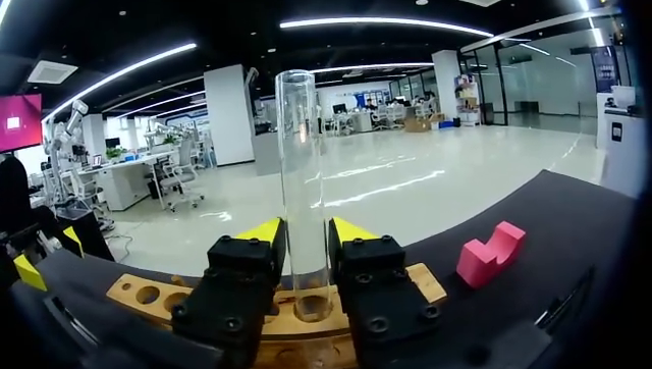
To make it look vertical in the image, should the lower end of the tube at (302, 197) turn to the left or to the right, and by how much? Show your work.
Ends: lower (314, 321); upper (294, 70)
Result: Turn it 5° left
